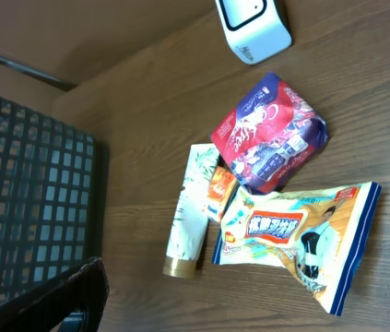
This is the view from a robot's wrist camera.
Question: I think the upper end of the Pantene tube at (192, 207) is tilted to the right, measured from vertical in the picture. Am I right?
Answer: Yes.

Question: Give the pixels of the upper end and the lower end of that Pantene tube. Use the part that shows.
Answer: (205, 142) and (179, 277)

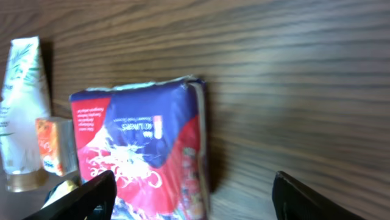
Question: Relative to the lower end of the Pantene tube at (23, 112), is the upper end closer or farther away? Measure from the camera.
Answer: Closer.

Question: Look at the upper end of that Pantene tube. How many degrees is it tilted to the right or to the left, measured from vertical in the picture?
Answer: Right by 3 degrees.

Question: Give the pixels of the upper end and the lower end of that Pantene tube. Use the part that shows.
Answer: (27, 34) and (20, 191)

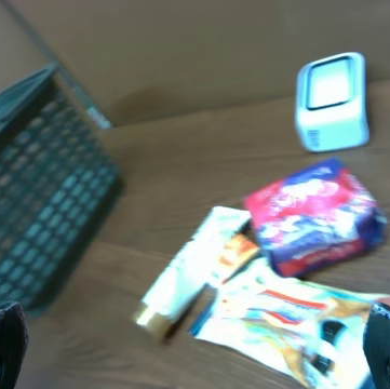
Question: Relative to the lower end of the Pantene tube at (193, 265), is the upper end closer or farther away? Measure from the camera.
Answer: Farther away.

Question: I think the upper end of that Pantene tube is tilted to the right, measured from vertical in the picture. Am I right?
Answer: Yes.

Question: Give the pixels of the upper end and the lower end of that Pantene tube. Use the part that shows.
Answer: (237, 204) and (146, 331)

